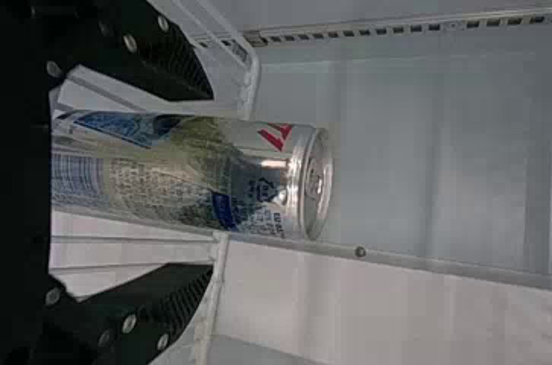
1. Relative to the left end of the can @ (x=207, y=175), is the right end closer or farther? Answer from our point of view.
closer
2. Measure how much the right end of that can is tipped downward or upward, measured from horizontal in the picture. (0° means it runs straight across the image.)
down by 7 degrees
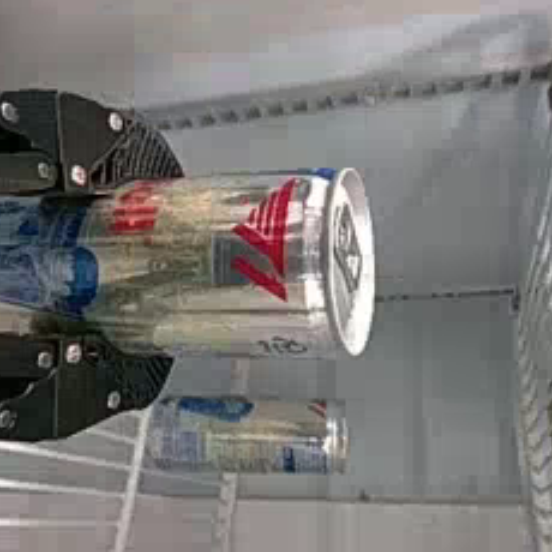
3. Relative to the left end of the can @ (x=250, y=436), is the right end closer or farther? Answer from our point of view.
closer
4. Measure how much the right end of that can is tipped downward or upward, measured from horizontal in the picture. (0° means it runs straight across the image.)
down by 1 degree
